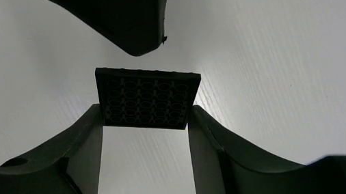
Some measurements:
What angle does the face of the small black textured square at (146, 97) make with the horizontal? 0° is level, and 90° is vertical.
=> 36°
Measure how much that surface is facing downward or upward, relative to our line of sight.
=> 52° down
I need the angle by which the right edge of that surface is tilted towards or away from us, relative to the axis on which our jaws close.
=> 0°
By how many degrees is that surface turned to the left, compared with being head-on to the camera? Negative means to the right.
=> 0
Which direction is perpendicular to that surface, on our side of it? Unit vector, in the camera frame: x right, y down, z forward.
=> (0.06, 0.79, -0.61)
